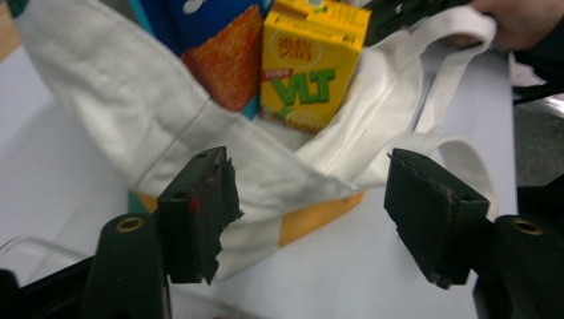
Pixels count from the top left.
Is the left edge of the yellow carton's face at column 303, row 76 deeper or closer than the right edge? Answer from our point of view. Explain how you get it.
Normal (right, down, forward): x=-0.28, y=0.83, z=-0.48
Result: Deeper

